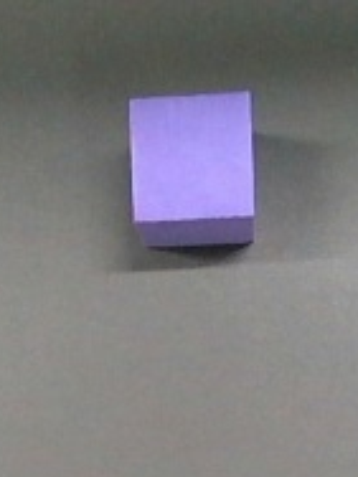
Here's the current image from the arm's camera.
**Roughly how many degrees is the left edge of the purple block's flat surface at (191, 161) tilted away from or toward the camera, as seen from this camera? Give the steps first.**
Normal (right, down, forward): x=-0.12, y=-0.10, z=-0.99
Result: Away by 6°

